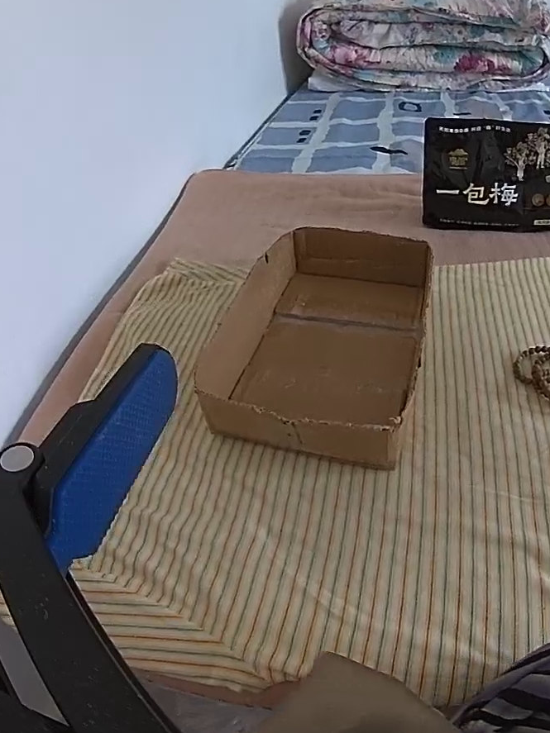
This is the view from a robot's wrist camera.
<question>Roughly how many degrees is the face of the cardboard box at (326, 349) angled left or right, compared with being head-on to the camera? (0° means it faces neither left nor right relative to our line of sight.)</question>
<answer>Left by 5°</answer>
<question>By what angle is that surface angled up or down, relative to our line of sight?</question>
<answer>Up by 46°</answer>
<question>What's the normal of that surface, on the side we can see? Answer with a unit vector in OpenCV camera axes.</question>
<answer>[-0.12, -0.69, -0.71]</answer>
